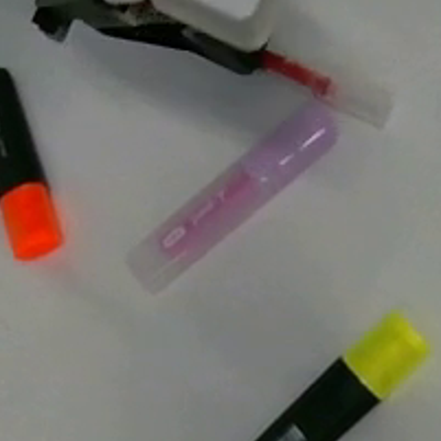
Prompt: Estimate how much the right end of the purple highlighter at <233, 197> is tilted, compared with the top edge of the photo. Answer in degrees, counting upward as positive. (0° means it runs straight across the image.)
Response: 39

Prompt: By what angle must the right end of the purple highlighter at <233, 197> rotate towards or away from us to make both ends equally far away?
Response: Turn it away from us by 2 deg

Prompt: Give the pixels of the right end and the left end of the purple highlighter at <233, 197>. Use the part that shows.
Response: <333, 116> and <136, 277>

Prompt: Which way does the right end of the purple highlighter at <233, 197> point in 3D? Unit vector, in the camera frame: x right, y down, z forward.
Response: [0.78, -0.62, -0.06]

